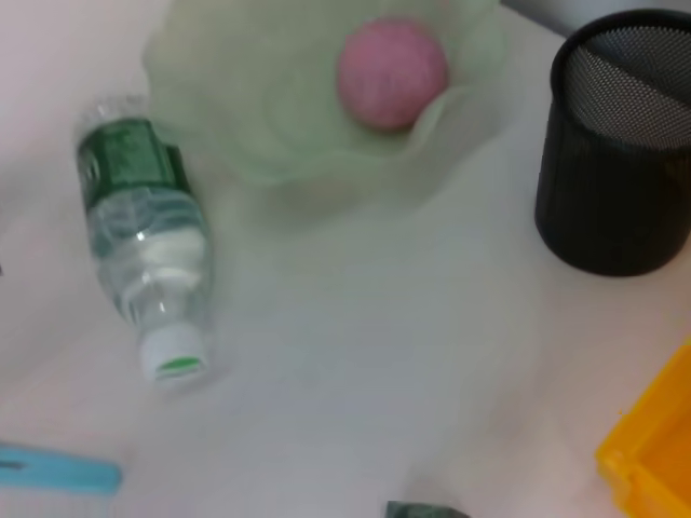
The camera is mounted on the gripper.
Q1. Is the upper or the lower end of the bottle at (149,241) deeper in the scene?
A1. Upper

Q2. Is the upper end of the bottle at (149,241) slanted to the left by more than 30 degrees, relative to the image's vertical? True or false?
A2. False

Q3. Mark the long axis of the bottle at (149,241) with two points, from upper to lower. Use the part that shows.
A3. (112,99) and (184,377)

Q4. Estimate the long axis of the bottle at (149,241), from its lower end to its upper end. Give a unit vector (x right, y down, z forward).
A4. x=-0.33, y=-0.86, z=0.38

